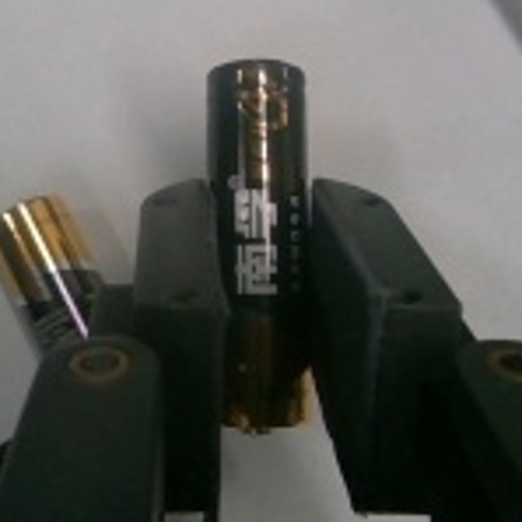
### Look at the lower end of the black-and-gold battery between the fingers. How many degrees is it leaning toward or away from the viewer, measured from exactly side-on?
2° toward the viewer

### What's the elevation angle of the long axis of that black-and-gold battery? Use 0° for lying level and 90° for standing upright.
8°

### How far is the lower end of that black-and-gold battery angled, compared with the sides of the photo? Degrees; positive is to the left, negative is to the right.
-2

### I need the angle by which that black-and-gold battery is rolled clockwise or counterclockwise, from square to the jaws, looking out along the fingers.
3° counterclockwise

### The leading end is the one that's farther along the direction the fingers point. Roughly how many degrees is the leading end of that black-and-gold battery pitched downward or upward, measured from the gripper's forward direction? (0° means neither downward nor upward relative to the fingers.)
69° upward

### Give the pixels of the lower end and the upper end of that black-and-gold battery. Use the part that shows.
(271, 429) and (255, 60)

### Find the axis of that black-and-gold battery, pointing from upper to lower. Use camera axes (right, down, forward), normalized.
(0.04, 1.00, -0.01)

